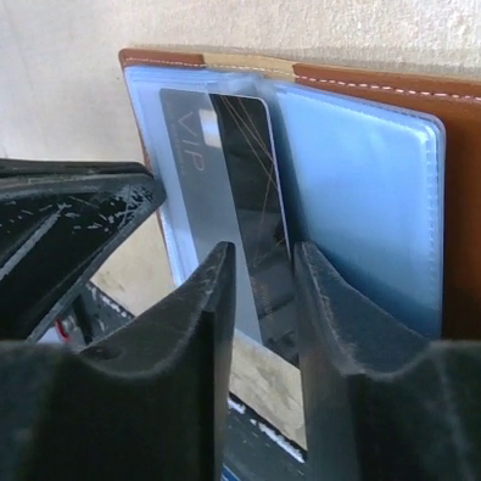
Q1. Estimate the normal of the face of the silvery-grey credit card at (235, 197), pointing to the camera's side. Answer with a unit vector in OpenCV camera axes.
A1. (-0.76, 0.43, -0.49)

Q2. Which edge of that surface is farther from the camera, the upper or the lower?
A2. Lower

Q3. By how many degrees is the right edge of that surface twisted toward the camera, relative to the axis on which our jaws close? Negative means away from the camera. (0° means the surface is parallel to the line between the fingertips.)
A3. 47

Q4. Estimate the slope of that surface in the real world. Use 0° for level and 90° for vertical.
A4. 3 deg

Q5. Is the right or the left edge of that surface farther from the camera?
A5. Left

